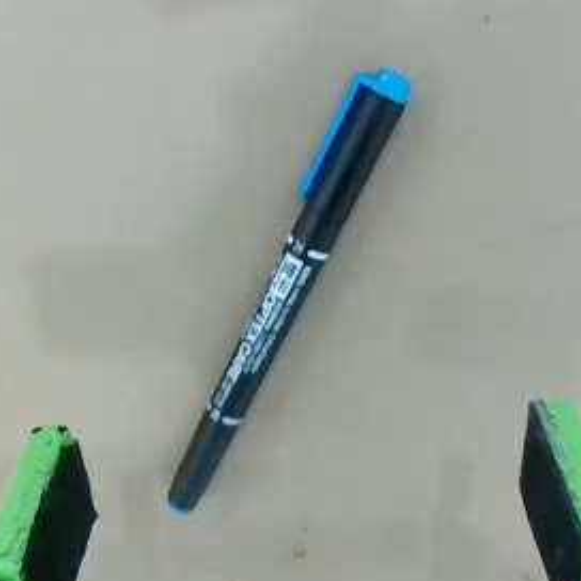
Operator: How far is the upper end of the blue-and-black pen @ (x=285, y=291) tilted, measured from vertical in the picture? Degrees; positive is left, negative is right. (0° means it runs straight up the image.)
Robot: -26
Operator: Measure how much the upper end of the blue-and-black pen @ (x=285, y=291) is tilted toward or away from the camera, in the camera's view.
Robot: 22° toward
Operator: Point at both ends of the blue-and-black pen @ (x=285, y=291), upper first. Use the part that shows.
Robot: (x=393, y=71) and (x=176, y=510)
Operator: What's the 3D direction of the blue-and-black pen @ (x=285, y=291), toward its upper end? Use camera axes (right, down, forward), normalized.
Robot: [0.42, -0.84, -0.34]
